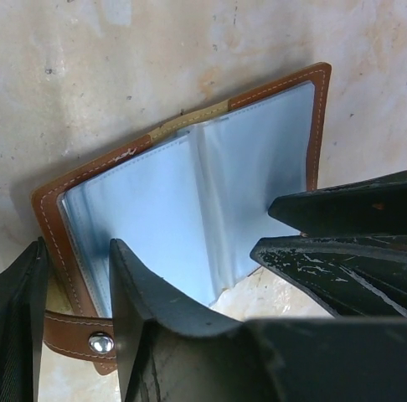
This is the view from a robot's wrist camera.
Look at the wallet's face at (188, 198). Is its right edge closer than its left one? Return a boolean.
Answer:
false
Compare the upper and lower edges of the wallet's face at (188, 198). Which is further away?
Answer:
lower
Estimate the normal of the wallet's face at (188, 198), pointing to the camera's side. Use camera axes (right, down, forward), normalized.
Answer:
(0.68, 0.23, -0.70)
